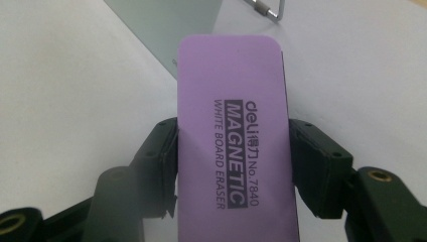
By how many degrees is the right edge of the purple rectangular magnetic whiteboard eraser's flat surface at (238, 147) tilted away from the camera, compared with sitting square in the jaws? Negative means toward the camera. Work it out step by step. Normal (right, down, forward): x=0.03, y=-0.17, z=-0.99
Line between the fingertips: x=1.00, y=0.01, z=0.01
Result: 1
